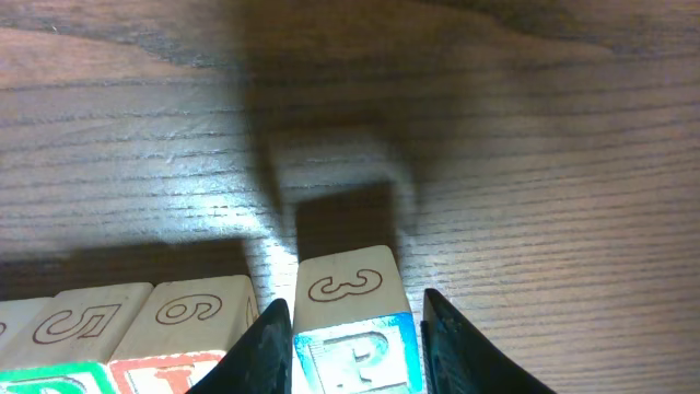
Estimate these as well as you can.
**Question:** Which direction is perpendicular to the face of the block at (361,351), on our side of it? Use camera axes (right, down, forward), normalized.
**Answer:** x=0.07, y=0.26, z=-0.96

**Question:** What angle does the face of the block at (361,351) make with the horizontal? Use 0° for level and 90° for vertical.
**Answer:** 8 degrees

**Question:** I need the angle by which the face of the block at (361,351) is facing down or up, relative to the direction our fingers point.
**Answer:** Up by 9 degrees

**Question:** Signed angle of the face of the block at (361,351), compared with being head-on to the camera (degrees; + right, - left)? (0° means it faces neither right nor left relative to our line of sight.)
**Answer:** 7

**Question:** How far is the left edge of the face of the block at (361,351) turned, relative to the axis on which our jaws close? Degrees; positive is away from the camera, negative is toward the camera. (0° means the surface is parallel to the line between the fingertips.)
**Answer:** -4

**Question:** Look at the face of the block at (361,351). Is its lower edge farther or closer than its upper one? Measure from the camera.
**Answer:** Farther

